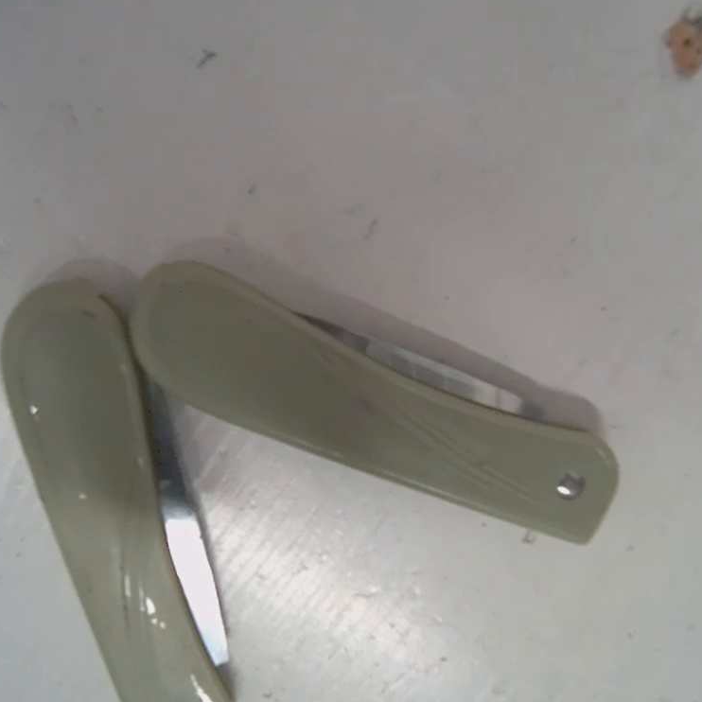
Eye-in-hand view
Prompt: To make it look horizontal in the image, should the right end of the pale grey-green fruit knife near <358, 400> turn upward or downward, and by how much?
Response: Turn it up by 22 degrees.

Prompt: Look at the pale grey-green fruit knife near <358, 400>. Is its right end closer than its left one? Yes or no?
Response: No.

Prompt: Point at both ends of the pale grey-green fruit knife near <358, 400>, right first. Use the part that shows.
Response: <611, 501> and <131, 309>

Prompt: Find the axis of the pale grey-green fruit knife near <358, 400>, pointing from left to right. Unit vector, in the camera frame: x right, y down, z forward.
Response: [0.89, 0.35, 0.31]

